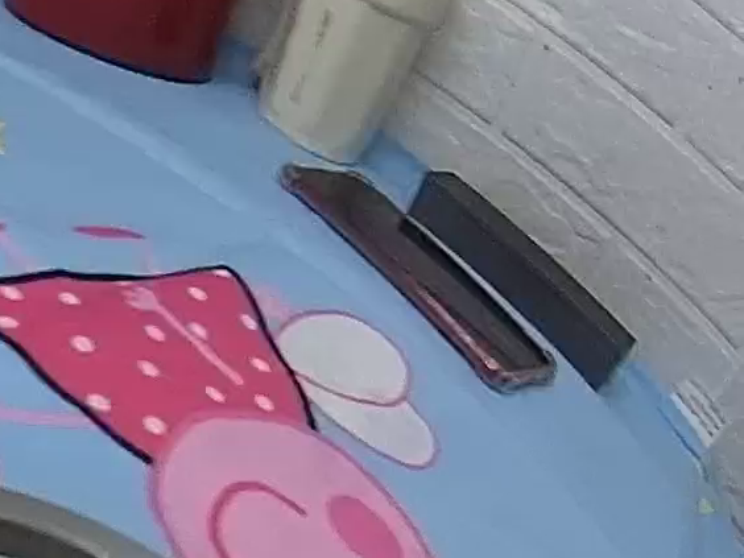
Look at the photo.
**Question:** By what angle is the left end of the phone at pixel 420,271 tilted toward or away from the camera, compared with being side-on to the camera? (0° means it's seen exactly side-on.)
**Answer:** Away by 21°.

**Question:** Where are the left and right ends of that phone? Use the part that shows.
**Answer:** 293,158 and 537,395

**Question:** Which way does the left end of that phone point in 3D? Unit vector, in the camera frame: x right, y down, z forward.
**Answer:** (-0.69, -0.62, 0.38)

